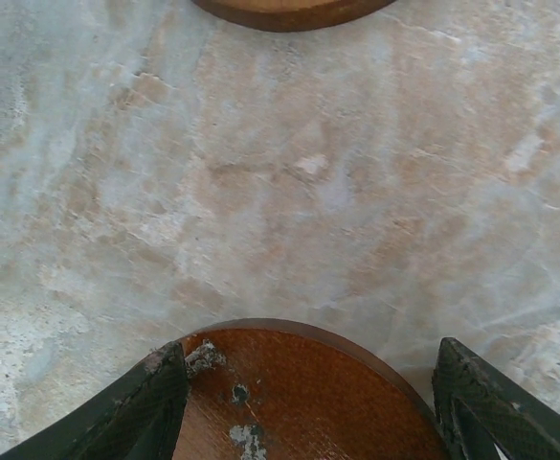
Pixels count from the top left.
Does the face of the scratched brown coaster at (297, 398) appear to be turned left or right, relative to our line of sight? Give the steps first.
Normal (right, down, forward): [-0.24, -0.03, -0.97]
Result: Left
